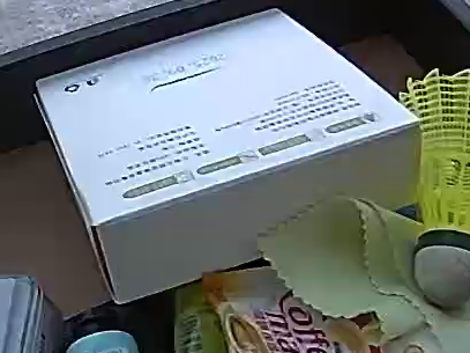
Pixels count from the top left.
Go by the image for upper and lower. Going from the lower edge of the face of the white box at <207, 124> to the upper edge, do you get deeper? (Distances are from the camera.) Yes
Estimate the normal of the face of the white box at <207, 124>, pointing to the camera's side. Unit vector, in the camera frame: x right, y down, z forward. (-0.11, -0.81, -0.57)
